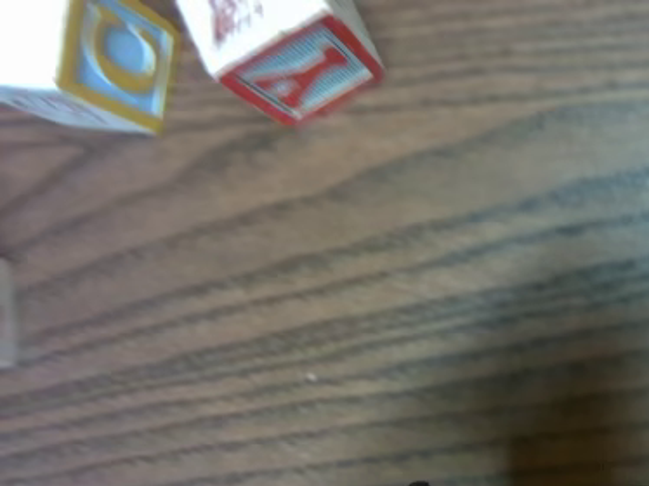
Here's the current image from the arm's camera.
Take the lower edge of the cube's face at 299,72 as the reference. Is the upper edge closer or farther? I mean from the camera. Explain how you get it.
Normal (right, down, forward): [0.33, 0.88, -0.35]
Result: Closer

